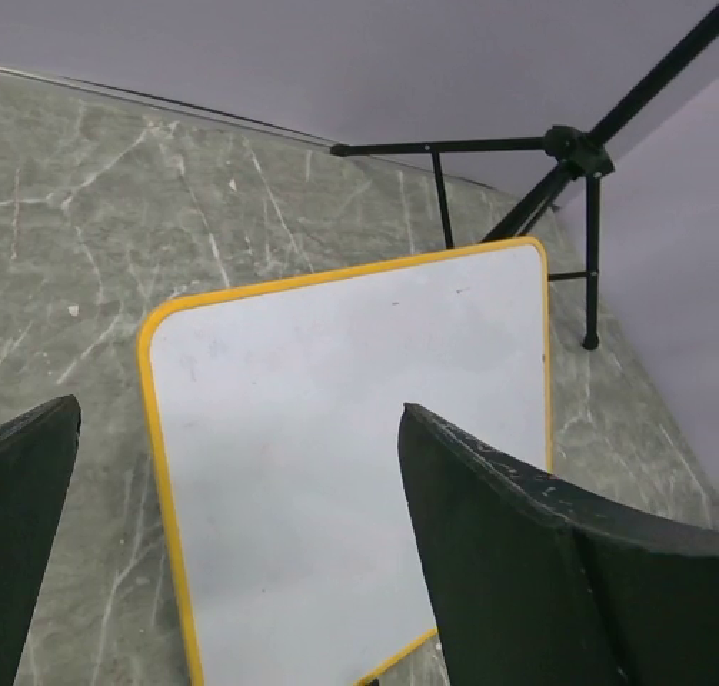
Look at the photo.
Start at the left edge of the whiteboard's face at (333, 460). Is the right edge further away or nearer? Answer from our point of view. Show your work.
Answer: Normal (right, down, forward): [0.69, 0.09, -0.72]
Result: Further away.
